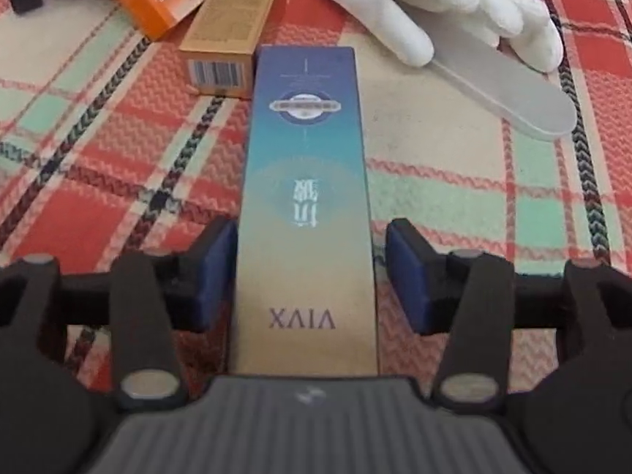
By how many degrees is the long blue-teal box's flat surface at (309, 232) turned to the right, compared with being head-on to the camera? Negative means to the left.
-1
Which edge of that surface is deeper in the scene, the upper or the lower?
The upper edge
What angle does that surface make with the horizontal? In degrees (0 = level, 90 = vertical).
1°
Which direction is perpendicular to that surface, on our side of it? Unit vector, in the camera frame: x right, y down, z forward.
(0.00, -0.56, -0.83)
